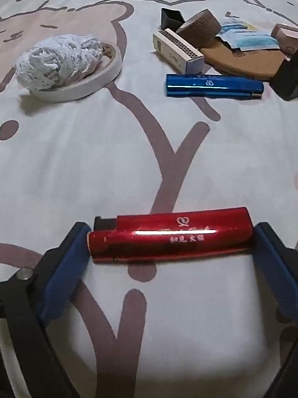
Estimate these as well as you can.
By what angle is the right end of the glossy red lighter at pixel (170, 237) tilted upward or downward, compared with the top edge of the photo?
upward by 5 degrees

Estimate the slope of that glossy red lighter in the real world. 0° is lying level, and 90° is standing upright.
0 degrees

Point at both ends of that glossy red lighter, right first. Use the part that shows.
(252, 226) and (87, 241)

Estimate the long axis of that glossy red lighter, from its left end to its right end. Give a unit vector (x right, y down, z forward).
x=1.00, y=-0.07, z=0.00

